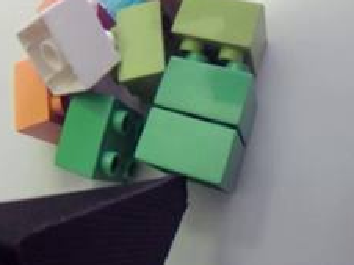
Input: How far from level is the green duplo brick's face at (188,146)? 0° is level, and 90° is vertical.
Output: 2°
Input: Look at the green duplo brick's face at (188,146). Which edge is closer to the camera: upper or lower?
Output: lower
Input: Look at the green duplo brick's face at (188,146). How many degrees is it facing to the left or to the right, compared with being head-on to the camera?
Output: left by 15°
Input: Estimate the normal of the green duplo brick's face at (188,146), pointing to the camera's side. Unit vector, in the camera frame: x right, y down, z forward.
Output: [-0.28, -0.22, -0.94]
